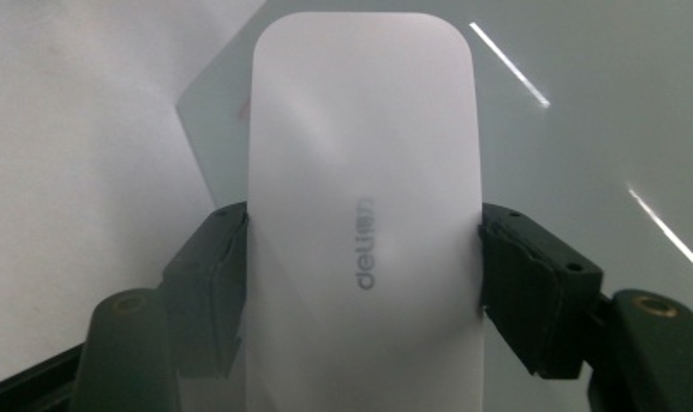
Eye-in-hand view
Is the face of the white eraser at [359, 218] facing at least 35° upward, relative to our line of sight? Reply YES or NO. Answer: NO
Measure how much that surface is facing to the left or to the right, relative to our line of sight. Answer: right by 3°
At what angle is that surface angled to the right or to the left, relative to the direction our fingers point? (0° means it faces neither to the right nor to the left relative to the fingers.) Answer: left by 2°
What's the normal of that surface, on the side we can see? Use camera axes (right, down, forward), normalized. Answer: (0.02, -0.32, -0.95)
